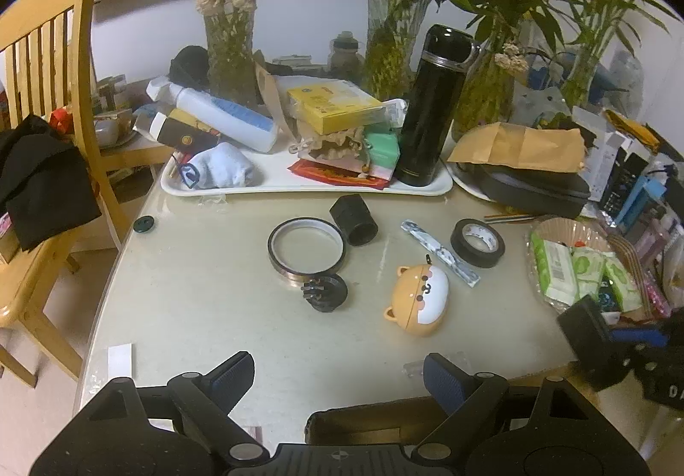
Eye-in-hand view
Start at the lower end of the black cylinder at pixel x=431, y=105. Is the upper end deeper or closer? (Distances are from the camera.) Closer.
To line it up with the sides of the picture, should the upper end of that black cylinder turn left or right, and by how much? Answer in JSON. {"turn": "left", "degrees": 13}
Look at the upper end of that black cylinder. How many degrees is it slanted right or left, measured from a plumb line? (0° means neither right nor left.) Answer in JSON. {"direction": "left", "degrees": 2}
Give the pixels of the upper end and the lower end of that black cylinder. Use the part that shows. x=448, y=27 and x=412, y=185
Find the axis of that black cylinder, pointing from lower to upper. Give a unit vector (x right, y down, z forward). [0.07, -0.71, -0.70]
